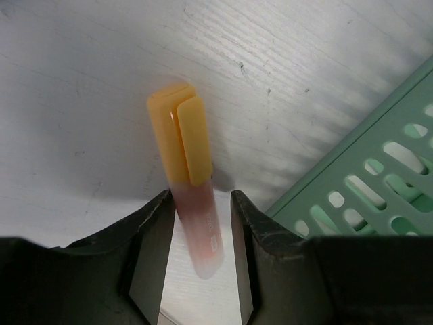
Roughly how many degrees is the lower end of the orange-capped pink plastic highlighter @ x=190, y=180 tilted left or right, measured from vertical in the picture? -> 11° right
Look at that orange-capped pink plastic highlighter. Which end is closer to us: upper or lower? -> upper
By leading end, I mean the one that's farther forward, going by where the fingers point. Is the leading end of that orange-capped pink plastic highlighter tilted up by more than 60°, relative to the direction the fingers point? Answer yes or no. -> yes
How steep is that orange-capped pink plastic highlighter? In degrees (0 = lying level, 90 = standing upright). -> 1°
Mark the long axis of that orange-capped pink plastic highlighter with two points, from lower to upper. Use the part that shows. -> x=210, y=277 and x=171, y=85
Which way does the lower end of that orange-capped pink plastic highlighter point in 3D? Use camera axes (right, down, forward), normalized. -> (0.11, 0.84, 0.53)
